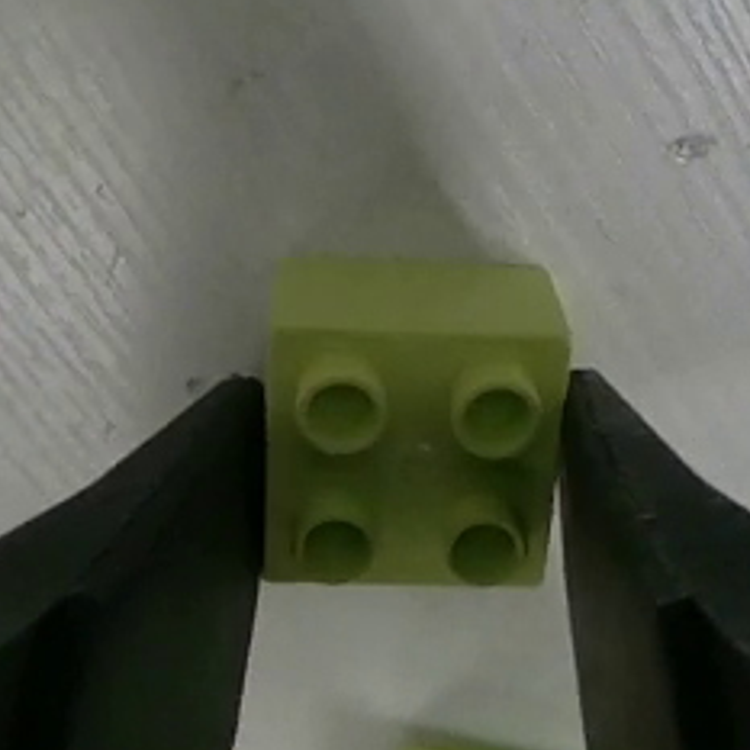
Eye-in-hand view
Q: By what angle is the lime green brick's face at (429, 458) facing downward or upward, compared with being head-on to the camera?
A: 30° downward
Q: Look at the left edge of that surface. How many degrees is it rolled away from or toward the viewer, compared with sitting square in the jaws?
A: 4° toward the viewer
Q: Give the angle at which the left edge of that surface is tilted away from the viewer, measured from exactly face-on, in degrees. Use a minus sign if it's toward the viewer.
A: -3
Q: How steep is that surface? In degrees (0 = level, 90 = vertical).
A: 1°
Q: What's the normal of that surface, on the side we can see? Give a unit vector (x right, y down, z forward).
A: (0.01, 0.44, -0.90)
